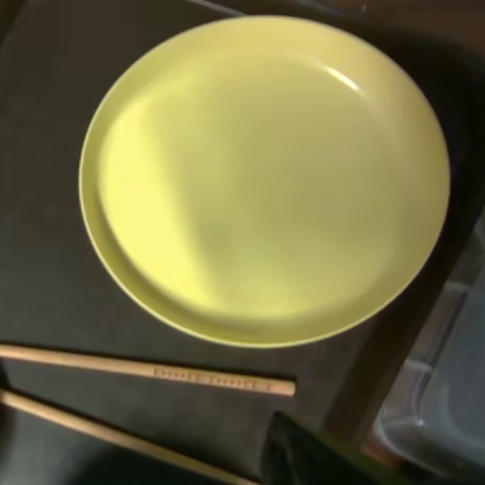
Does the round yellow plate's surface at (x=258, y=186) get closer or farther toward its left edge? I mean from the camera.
Closer.
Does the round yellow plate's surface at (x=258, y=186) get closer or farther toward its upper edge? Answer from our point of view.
Farther.
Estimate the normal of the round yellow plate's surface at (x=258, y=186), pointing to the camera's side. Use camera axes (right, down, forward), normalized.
x=0.19, y=-0.20, z=-0.96
